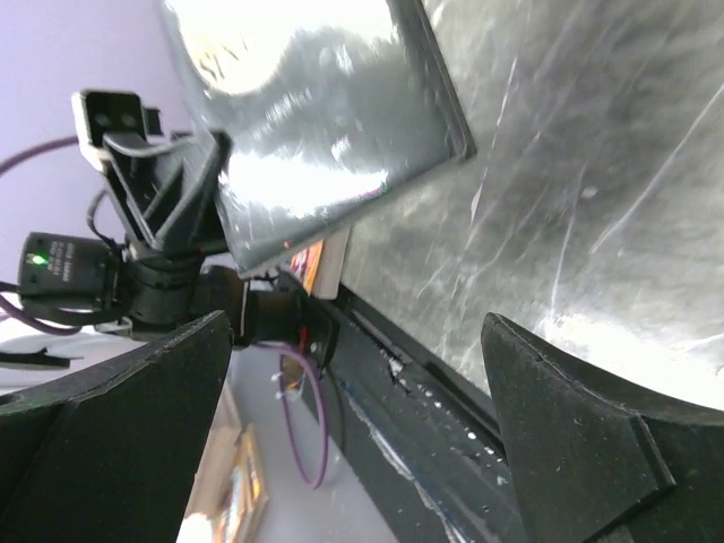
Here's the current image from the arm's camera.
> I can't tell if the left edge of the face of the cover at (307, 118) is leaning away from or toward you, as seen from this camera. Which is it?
away
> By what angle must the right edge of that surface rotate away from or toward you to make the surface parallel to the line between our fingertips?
turn it away from me by 38°
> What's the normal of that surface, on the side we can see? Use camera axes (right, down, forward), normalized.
x=-0.64, y=0.17, z=-0.75
